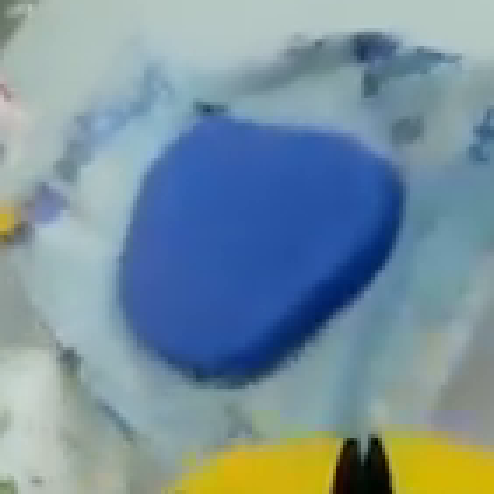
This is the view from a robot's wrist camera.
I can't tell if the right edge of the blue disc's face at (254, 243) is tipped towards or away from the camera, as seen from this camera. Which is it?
towards the camera
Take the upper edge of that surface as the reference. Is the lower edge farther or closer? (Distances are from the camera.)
closer
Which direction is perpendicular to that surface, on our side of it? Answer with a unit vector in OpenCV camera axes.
(-0.69, -0.44, -0.57)
